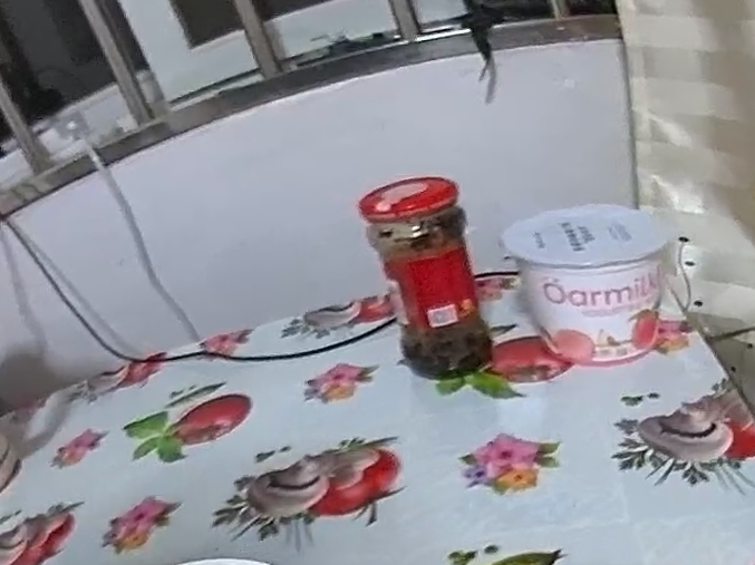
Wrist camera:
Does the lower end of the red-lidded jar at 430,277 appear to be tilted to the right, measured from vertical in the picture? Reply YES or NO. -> YES
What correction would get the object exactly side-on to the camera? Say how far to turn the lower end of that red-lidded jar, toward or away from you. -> Turn it toward me by 24°.
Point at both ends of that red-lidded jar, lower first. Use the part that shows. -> 451,378 and 406,178
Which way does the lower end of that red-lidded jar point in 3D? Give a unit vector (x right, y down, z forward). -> [0.23, 0.90, 0.38]
